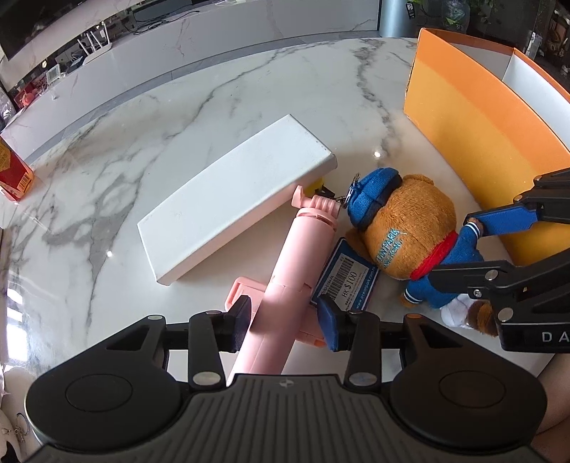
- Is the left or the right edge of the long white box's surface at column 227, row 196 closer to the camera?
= the right edge
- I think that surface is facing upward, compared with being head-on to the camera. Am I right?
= yes
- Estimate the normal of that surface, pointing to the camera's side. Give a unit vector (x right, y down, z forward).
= (-0.21, -0.33, -0.92)
